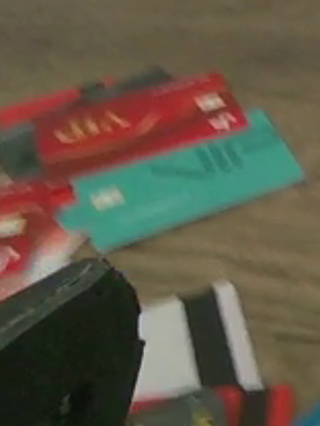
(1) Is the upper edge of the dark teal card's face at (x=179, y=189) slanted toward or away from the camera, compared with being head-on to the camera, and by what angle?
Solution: Away by 48 deg
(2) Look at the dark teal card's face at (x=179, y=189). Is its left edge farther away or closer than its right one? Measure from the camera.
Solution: Farther away
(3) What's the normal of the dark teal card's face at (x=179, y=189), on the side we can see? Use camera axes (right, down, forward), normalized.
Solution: x=-0.18, y=-0.71, z=-0.68
